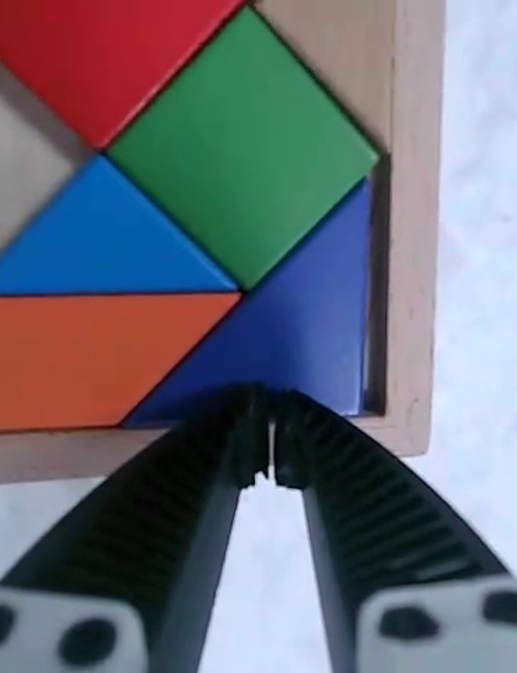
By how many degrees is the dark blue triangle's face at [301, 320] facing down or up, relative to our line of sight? 16° down
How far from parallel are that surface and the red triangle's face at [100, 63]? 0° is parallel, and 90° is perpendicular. 1°
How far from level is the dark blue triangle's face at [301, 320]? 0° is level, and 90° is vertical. 9°
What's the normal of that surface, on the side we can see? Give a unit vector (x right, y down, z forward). x=0.06, y=0.30, z=-0.95
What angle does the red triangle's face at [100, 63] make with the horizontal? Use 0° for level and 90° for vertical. 9°
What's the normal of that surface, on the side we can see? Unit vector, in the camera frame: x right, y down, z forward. x=0.08, y=0.30, z=-0.95
